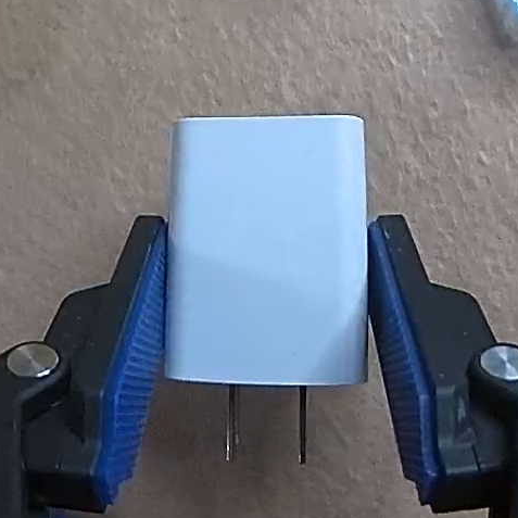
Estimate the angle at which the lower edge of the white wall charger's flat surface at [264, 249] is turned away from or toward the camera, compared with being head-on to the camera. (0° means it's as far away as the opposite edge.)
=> 9° toward the camera
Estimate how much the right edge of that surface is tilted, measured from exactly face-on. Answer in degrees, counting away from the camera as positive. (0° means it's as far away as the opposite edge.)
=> -6
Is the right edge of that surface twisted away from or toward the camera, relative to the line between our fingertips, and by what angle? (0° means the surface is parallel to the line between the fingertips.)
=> 6° toward the camera
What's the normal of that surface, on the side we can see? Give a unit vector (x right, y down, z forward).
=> (-0.12, -0.15, -0.98)
